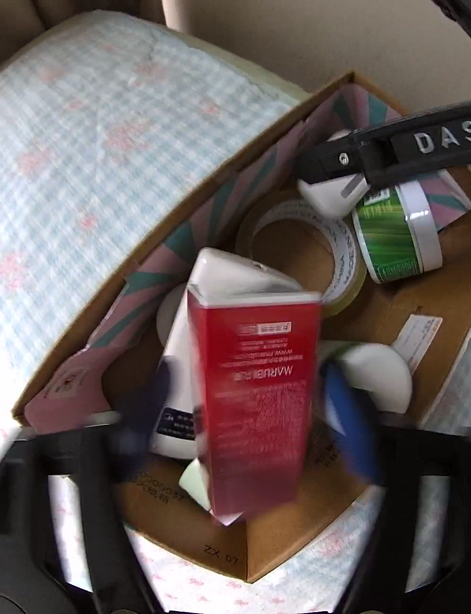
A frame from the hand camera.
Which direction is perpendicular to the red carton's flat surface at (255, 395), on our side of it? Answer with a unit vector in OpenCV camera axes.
[0.07, 0.19, -0.98]
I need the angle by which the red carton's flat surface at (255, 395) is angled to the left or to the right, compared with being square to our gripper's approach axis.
6 degrees to the right.
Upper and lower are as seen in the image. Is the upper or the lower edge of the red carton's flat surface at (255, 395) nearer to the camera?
The upper edge.
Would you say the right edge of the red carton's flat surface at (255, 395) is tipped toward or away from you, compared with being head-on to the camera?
Away from me.
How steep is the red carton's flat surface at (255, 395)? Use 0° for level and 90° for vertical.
16 degrees.
